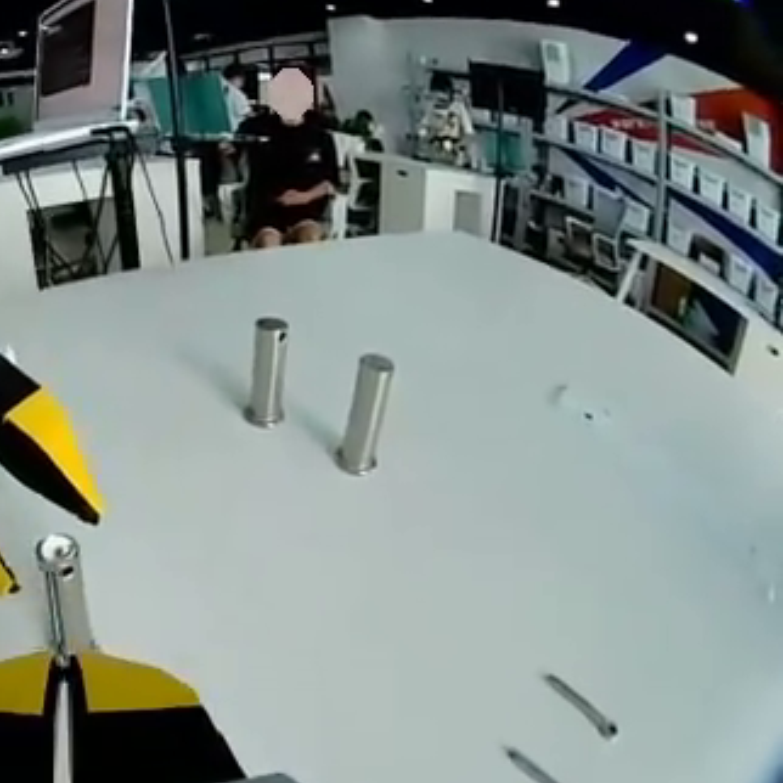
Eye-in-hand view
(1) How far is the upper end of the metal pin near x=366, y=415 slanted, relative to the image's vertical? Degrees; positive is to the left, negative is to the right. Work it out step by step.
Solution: Ends: upper x=378, y=355; lower x=352, y=474
Result: -13
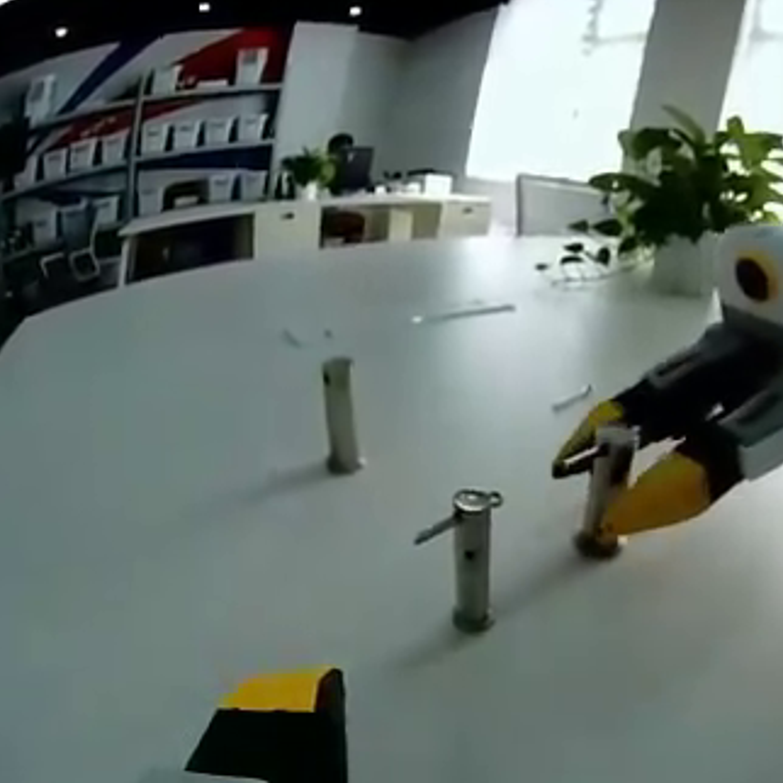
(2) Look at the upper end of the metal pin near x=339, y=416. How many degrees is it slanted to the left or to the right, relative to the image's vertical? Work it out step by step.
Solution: Ends: upper x=334, y=358; lower x=346, y=473
Result: 6 degrees to the left
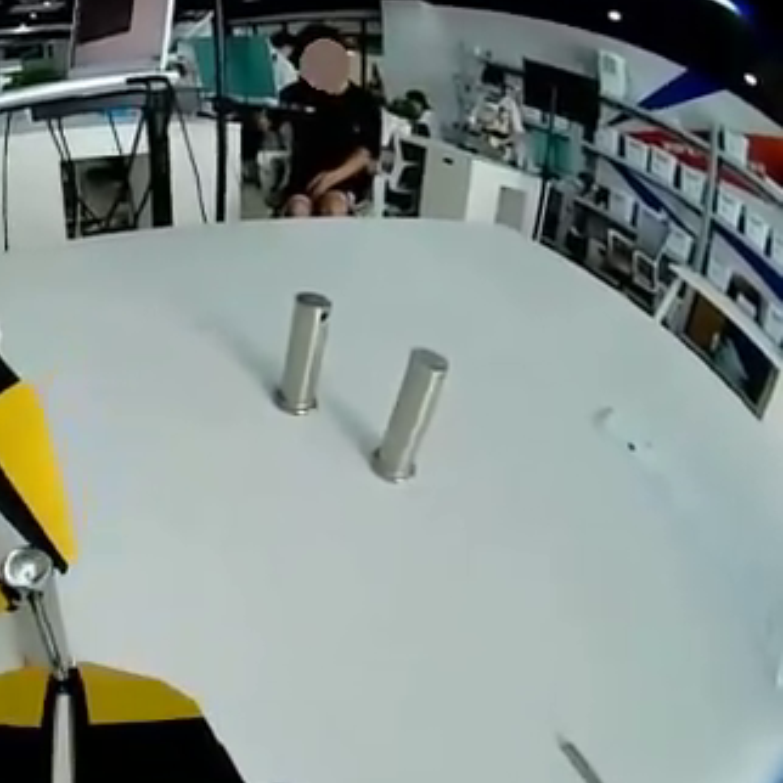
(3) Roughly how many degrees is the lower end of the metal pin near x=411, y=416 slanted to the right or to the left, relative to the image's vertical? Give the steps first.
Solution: Ends: lower x=386, y=479; upper x=432, y=352
Result: 20 degrees to the left
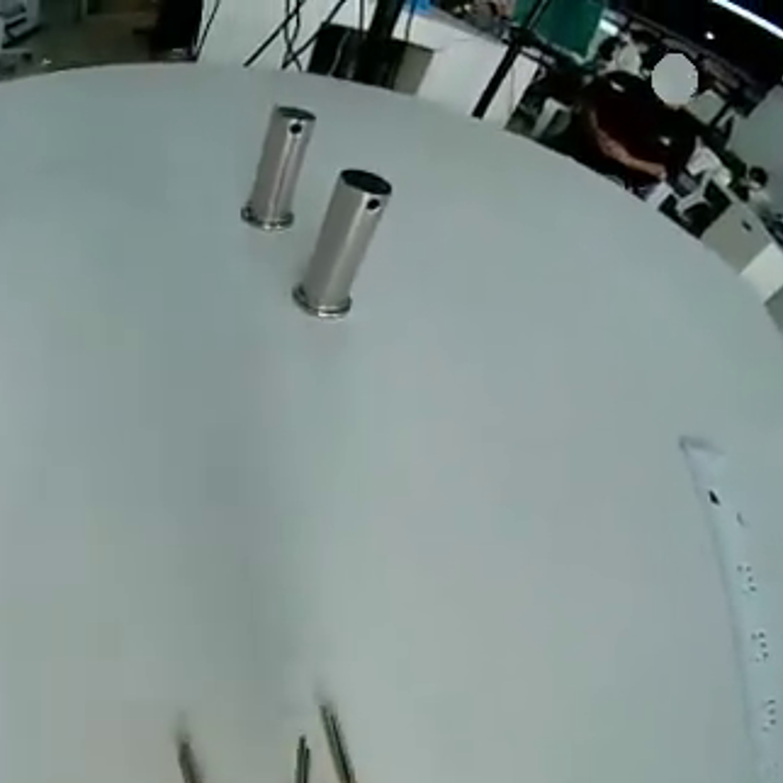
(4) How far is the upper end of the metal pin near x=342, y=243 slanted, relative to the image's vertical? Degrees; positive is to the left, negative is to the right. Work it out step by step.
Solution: Ends: upper x=370, y=173; lower x=314, y=315
Result: -21
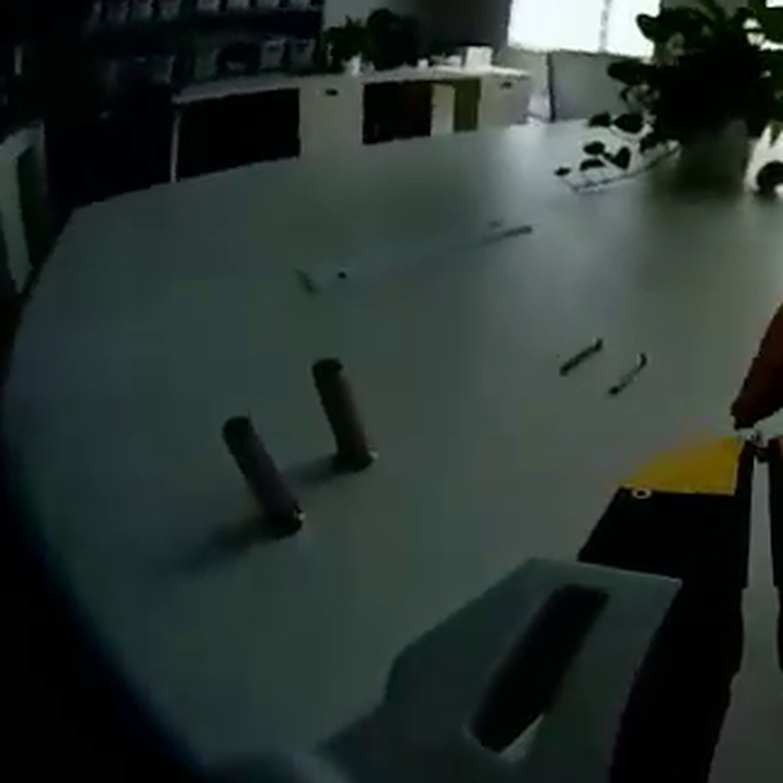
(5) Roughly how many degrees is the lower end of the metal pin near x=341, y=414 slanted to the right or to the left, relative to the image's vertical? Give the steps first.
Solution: Ends: lower x=360, y=469; upper x=326, y=359
Result: 18 degrees to the right
